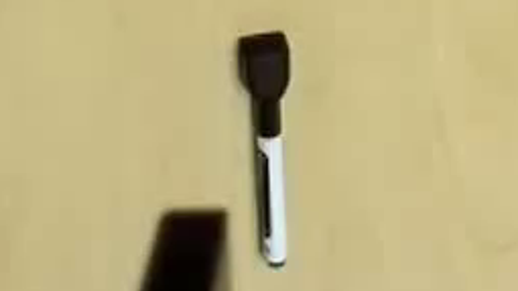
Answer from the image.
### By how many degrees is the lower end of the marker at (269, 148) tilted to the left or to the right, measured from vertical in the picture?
To the right by 4°.

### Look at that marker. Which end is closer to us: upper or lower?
The upper end.

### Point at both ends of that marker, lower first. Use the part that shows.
(276, 265) and (262, 32)

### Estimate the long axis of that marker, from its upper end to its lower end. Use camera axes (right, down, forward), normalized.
(0.05, 0.76, 0.64)

